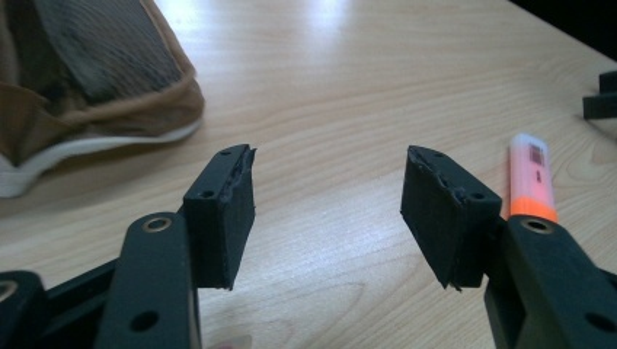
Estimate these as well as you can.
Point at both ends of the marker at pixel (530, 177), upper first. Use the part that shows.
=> (527, 133) and (533, 222)
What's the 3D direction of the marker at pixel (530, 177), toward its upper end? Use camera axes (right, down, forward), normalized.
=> x=0.42, y=-0.62, z=0.66
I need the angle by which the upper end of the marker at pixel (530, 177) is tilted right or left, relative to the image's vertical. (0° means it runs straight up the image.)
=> Left by 4°
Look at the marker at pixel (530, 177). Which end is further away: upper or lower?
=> The upper end
